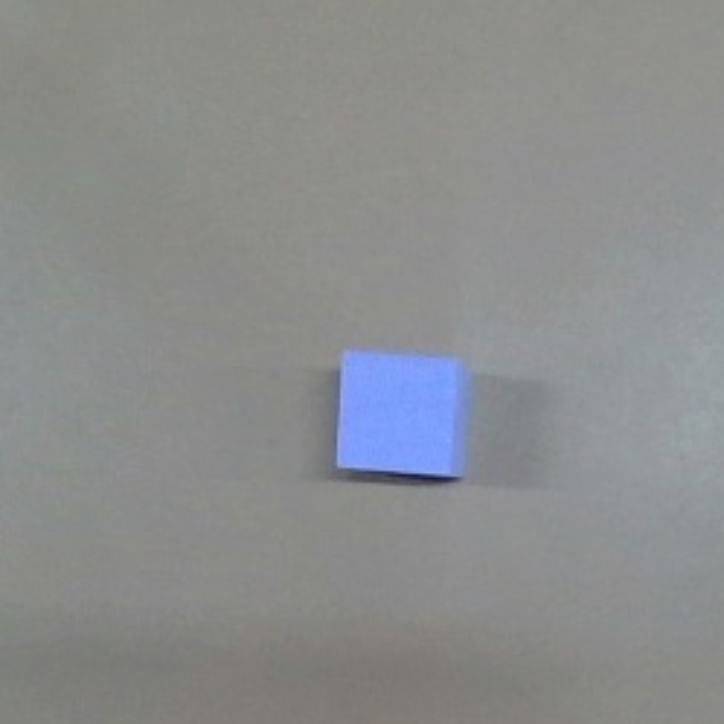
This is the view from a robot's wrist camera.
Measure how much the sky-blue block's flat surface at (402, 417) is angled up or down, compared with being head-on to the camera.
4 deg up
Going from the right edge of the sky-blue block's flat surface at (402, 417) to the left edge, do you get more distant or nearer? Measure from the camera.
more distant
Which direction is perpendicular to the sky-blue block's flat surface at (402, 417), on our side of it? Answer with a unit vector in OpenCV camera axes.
x=-0.20, y=-0.11, z=-0.97
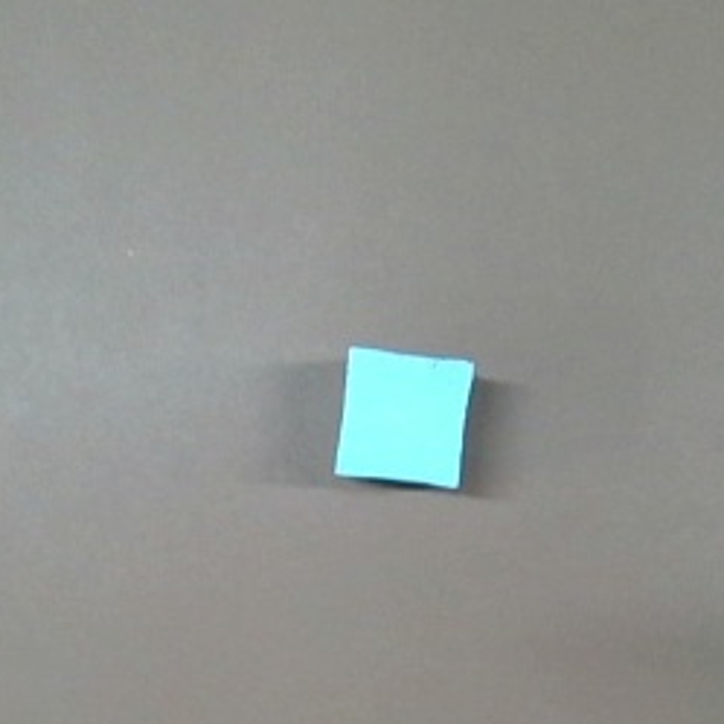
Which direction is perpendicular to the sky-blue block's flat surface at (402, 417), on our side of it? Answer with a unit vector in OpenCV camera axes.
x=-0.02, y=-0.06, z=-1.00
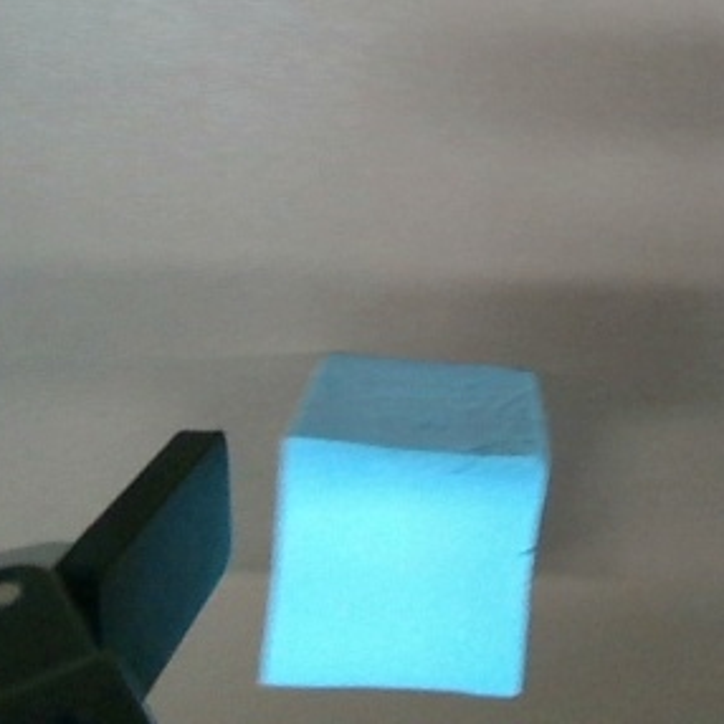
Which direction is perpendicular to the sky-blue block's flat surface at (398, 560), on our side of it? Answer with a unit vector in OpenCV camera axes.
x=-0.11, y=0.34, z=-0.93
